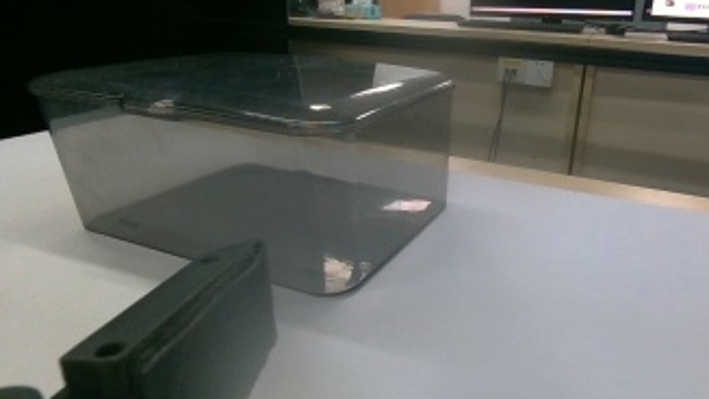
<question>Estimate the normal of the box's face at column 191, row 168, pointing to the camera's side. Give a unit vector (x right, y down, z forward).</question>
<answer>[-0.54, 0.36, -0.76]</answer>
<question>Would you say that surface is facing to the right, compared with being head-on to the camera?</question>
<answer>No</answer>
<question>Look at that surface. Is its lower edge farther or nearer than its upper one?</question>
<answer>Farther</answer>
